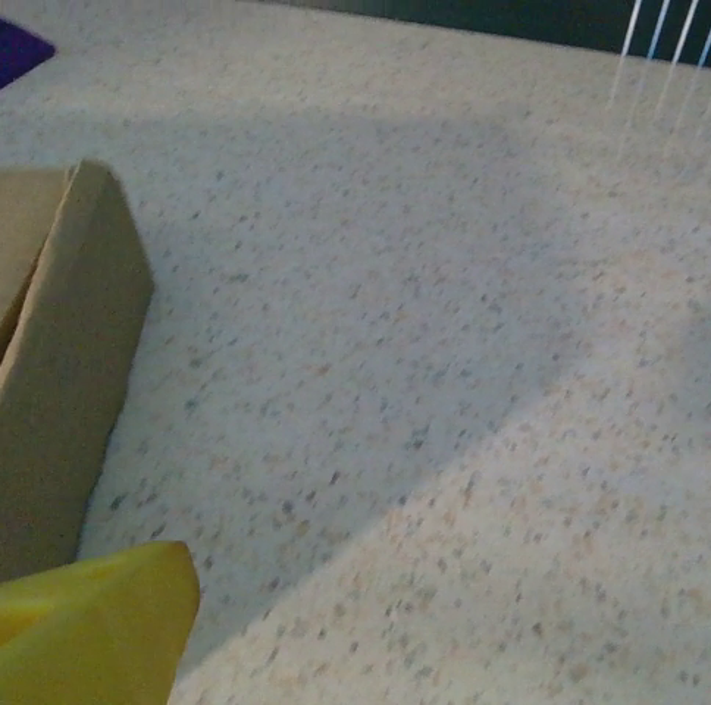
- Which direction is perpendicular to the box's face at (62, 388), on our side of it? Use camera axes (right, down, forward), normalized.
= x=1.00, y=-0.04, z=-0.01
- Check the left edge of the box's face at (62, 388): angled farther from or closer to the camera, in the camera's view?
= Closer to the camera
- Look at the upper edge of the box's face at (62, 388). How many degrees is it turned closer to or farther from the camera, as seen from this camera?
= Farther from the camera by 5 deg
